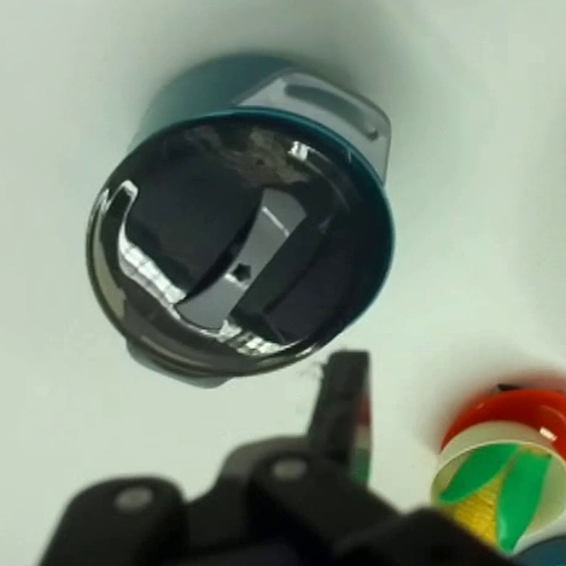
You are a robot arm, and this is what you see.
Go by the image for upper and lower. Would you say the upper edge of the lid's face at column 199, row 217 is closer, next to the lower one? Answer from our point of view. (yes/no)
Yes

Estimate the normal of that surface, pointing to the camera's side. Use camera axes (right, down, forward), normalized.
(0.00, 0.47, -0.88)

